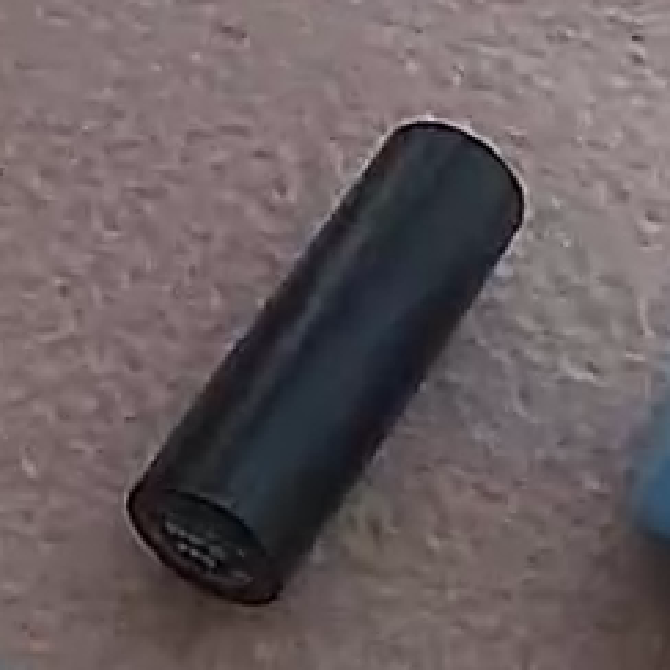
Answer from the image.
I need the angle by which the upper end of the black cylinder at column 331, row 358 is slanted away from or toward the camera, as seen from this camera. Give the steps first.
Ends: upper column 478, row 138; lower column 181, row 577
Axis, lower to upper (right, down, forward): (0.47, -0.69, 0.54)
Result: Away by 33°.
